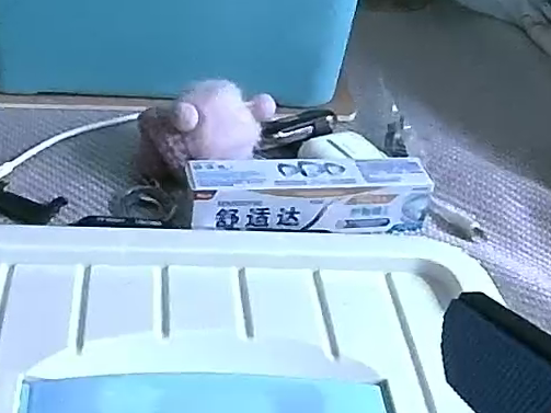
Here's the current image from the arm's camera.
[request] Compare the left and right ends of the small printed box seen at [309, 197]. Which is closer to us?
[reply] The left end
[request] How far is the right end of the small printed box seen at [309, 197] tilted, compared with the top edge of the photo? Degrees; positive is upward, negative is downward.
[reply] -1
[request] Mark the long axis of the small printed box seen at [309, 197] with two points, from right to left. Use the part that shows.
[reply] [432, 198] and [186, 194]
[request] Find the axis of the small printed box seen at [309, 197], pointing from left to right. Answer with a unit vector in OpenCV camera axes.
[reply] x=0.96, y=0.02, z=0.27
